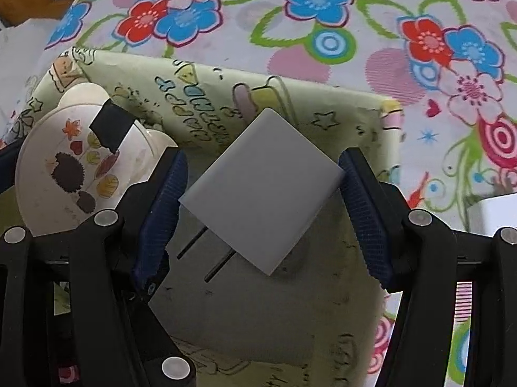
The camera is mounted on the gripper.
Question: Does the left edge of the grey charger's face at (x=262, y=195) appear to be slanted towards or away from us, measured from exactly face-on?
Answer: Towards us.

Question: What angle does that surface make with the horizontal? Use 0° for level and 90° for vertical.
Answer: 19°.

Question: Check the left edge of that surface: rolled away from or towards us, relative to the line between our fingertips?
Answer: Towards us.

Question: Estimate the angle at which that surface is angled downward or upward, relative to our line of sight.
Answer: 3° upward.

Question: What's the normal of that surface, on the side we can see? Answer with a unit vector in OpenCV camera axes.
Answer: [0.14, -0.05, -0.99]

